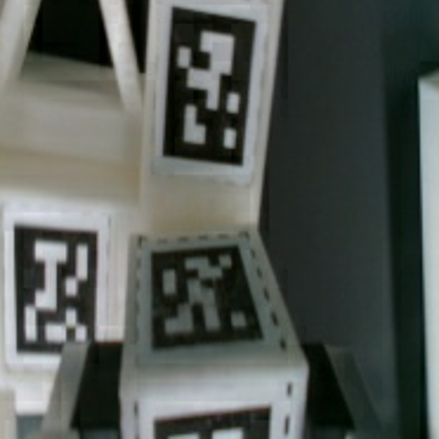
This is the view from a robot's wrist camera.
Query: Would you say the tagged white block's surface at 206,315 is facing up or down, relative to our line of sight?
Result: Up
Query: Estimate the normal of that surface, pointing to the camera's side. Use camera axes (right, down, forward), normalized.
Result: [0.04, -0.89, -0.45]
